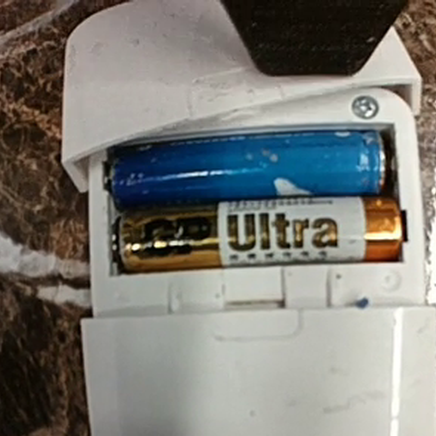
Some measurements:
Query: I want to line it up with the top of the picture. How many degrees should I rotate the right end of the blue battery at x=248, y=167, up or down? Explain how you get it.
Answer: Ends: right x=388, y=164; left x=109, y=180
Result: Turn it 3 degrees down.
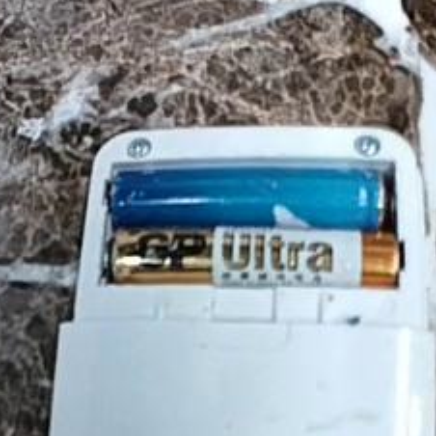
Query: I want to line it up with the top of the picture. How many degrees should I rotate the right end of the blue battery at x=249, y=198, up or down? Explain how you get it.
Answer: Ends: right x=388, y=201; left x=110, y=202
Result: 0 degrees.
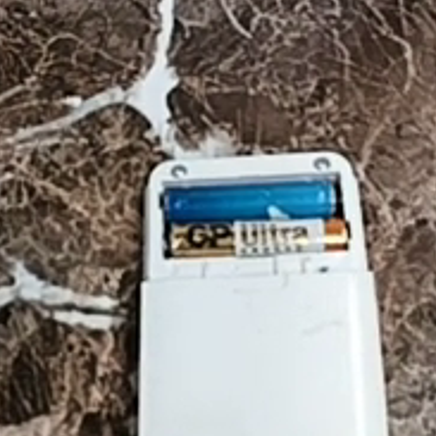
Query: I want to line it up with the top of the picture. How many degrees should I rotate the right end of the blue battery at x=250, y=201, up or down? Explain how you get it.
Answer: Ends: right x=337, y=196; left x=163, y=206
Result: Turn it 3 degrees down.
